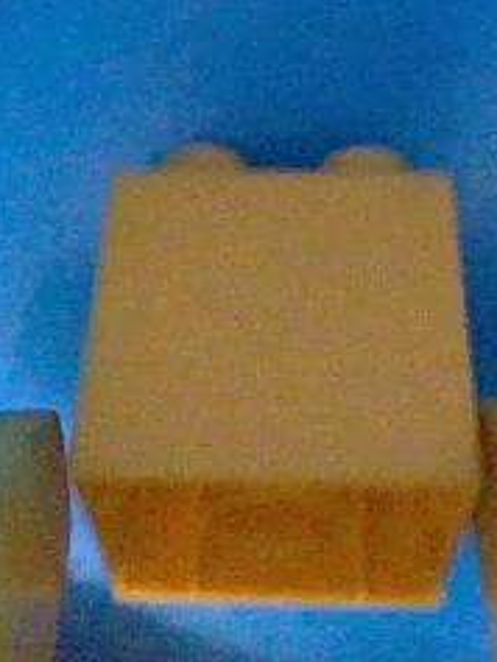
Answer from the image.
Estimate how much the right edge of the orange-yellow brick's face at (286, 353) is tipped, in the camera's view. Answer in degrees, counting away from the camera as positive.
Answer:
-1
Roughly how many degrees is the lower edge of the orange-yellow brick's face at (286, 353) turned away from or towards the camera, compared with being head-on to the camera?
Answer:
towards the camera by 24 deg
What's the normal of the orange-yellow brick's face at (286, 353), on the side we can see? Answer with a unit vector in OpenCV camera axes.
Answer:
x=-0.05, y=-0.42, z=-0.91
